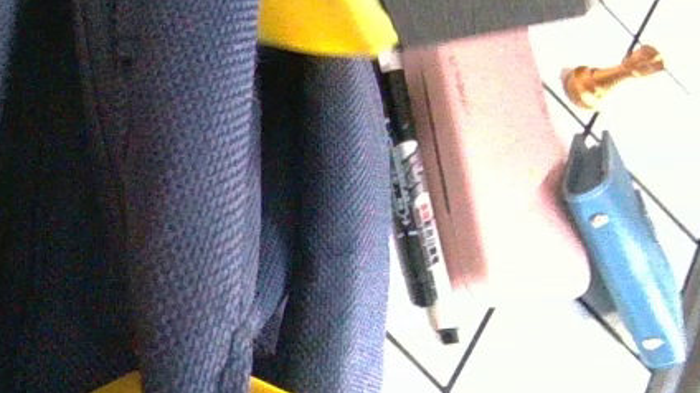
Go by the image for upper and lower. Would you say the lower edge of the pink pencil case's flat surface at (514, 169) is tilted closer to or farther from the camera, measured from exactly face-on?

Closer

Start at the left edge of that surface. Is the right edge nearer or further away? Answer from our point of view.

Further away

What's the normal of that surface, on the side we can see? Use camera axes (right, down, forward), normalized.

x=0.53, y=-0.27, z=-0.81

